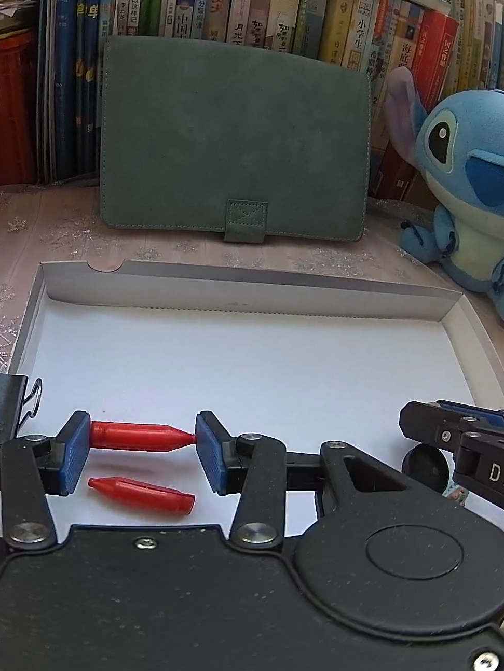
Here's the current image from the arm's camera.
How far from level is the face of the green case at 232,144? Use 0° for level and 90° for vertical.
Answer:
60 degrees
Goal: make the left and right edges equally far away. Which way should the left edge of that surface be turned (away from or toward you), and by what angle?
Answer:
turn it 15 degrees away from me
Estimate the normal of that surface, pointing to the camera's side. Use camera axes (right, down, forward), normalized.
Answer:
x=0.29, y=0.39, z=-0.87
